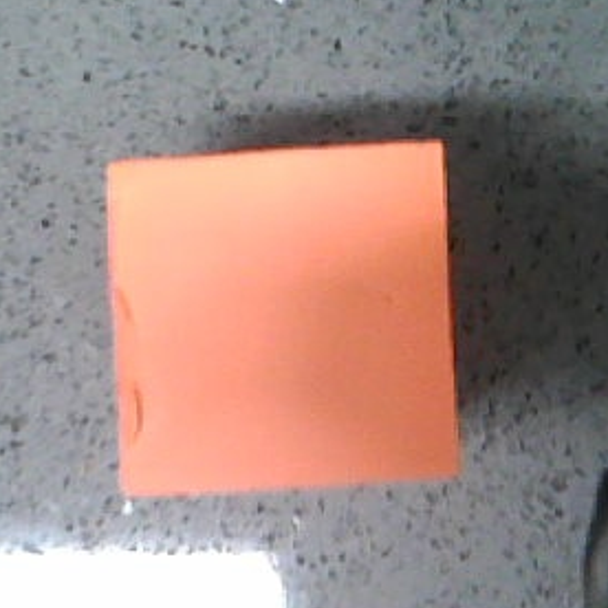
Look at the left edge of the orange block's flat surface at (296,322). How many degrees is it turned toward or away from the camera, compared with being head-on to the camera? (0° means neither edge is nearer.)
away by 2°
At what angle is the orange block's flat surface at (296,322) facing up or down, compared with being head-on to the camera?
0°
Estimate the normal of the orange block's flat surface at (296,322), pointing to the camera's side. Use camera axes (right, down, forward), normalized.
[-0.02, -0.02, -1.00]
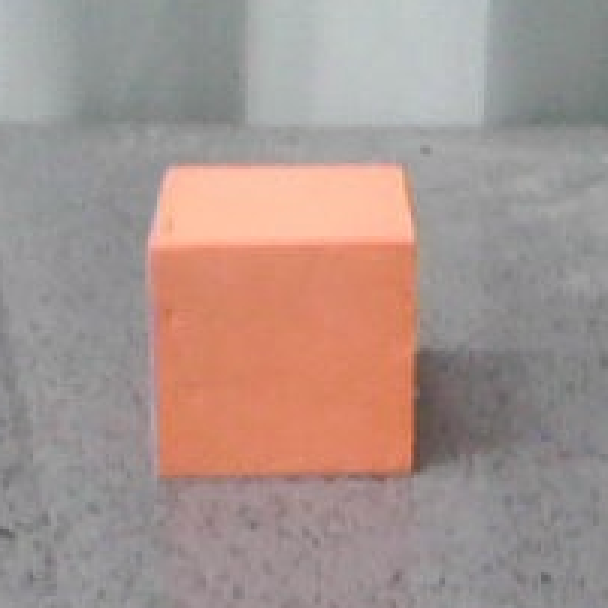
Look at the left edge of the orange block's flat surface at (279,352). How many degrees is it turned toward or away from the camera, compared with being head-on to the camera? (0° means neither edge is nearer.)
0°
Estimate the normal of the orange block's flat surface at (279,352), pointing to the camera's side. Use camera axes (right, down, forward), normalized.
[0.02, 0.37, -0.93]
